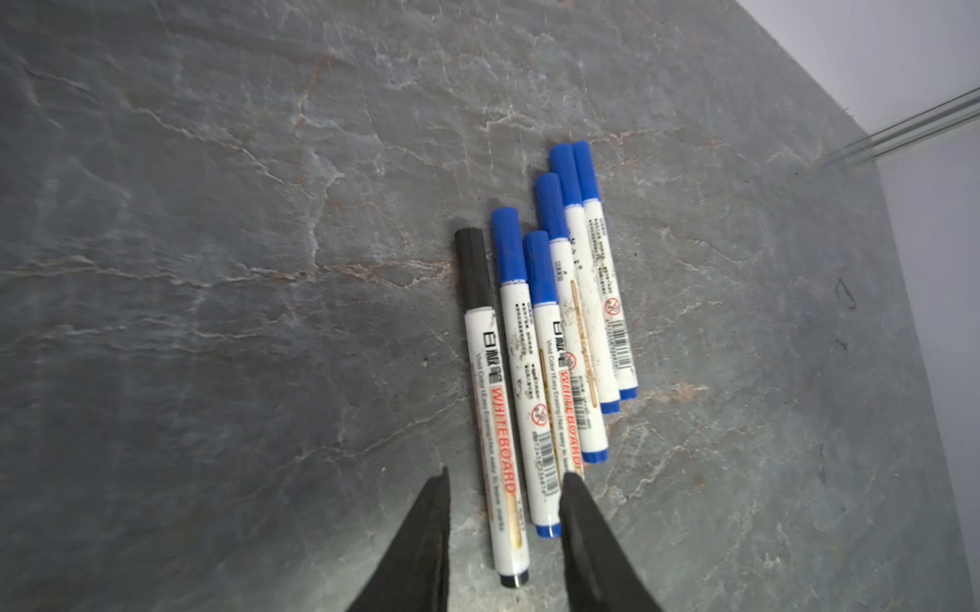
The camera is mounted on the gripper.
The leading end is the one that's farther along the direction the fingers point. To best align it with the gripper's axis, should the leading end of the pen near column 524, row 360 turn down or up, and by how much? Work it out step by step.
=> Ends: upper column 502, row 208; lower column 550, row 537
Axis, lower to upper (right, down, forward): (-0.14, -0.98, 0.15)
Fingers: (0.00, -0.46, 0.89)
Result: turn it 54 degrees down
